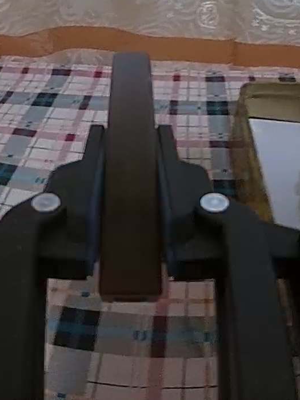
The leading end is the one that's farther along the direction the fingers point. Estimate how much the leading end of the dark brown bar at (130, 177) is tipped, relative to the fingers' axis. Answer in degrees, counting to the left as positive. -1
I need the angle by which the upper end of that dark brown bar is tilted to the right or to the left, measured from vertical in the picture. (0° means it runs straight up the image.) 0°
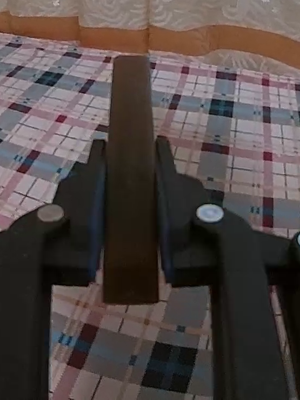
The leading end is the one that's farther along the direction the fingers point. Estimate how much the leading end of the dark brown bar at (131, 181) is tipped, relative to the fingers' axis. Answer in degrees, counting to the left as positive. -1
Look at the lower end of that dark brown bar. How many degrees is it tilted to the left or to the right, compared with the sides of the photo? 0°
